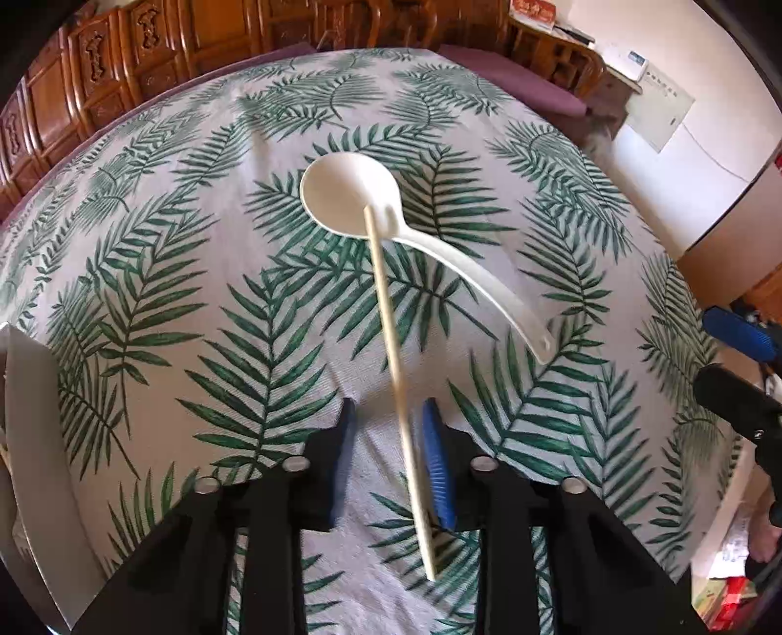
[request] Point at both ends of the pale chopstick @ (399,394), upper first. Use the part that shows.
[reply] (368,205) and (430,580)
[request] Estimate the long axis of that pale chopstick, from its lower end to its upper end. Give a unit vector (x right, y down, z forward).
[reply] [-0.15, -0.91, 0.38]
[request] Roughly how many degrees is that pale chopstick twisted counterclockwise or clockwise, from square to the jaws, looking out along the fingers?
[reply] 11 degrees counterclockwise
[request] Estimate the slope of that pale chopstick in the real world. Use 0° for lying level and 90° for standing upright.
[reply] 2 degrees
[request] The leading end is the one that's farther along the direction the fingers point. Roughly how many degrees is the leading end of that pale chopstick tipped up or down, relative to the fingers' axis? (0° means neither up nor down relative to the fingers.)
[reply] 55 degrees up
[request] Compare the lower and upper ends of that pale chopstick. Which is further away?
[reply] upper
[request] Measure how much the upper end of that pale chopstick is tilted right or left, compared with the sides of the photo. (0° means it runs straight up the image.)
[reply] 9 degrees left
